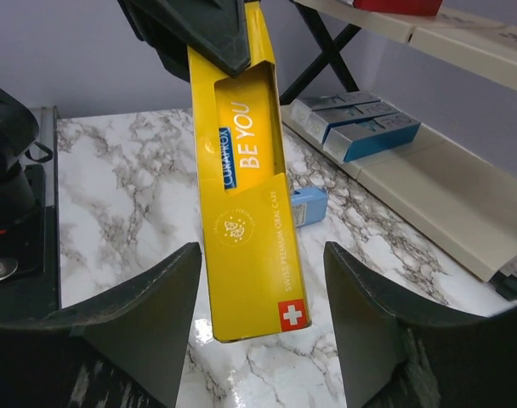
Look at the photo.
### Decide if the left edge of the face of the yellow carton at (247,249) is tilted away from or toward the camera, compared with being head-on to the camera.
Away.

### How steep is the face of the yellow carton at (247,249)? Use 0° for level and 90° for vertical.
35 degrees.

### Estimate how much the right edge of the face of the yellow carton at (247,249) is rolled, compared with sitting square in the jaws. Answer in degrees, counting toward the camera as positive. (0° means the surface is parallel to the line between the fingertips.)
7

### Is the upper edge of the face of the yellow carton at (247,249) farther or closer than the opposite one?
Farther.

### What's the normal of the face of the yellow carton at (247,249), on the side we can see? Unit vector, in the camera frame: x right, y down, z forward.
[-0.17, -0.31, -0.94]

